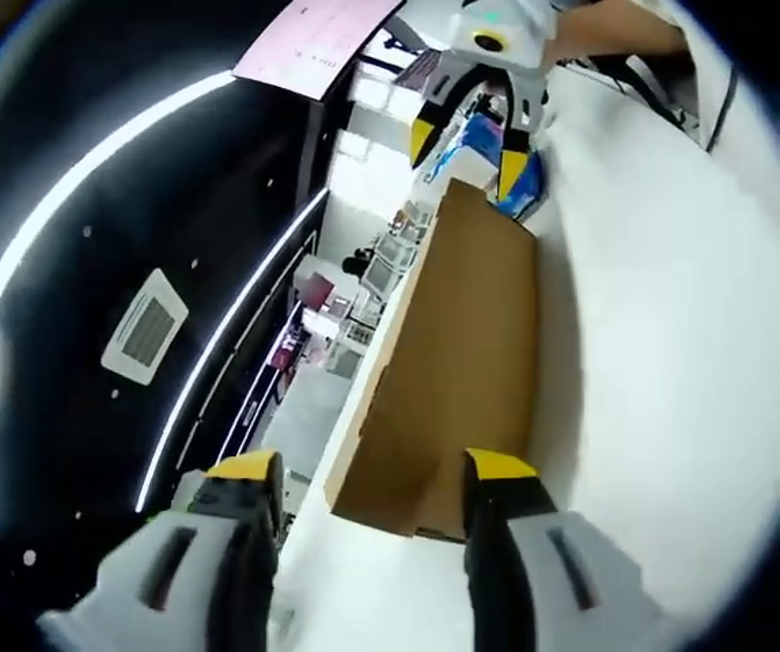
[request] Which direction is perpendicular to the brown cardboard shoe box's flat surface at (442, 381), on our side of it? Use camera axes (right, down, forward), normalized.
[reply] x=0.41, y=-0.37, z=-0.83
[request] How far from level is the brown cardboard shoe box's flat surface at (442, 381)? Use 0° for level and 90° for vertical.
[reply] 86°
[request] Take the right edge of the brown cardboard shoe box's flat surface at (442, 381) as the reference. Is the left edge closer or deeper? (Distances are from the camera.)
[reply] Closer
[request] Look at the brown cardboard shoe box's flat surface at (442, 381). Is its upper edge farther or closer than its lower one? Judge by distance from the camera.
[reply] Farther
